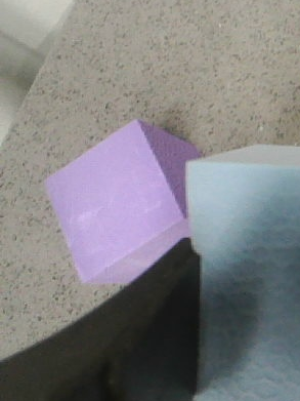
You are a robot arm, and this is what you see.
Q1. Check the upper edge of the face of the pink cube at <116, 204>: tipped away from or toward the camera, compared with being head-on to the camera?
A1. away from the camera

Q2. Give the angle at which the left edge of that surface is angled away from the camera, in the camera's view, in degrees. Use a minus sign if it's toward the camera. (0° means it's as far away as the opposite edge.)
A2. 36

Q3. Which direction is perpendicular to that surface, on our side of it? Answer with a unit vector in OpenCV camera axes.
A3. (-0.54, -0.14, -0.83)

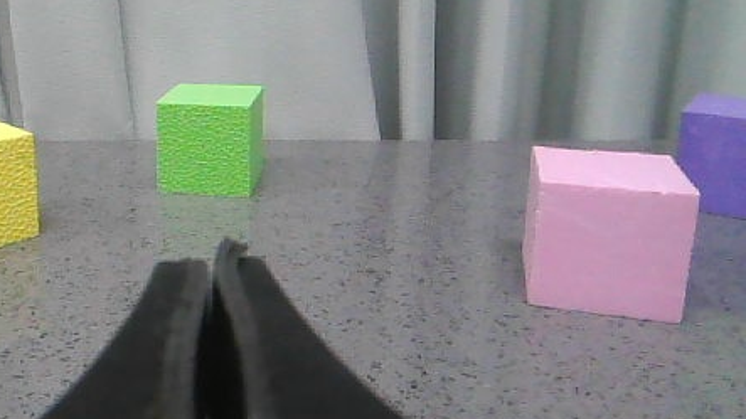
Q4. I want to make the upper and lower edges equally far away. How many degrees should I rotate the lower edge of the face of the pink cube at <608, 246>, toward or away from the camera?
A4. turn it 22 degrees toward the camera

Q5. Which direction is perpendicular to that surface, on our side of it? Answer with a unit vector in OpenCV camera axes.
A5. (-0.14, 0.34, -0.93)

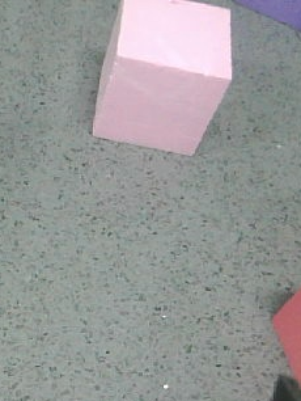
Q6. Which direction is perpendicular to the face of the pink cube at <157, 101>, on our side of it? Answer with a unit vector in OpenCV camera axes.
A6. (-0.06, 0.76, -0.65)

